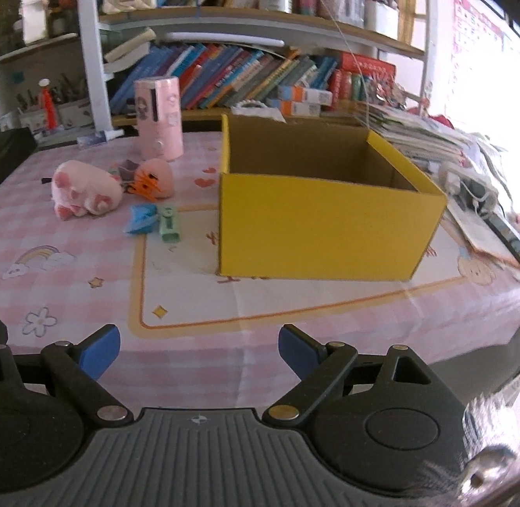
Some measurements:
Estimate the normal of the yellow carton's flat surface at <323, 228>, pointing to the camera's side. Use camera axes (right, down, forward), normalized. x=0.08, y=0.67, z=-0.74
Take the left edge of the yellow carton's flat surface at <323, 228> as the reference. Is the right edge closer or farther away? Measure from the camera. farther away
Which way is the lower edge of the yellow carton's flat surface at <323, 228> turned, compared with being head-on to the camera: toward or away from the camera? away from the camera
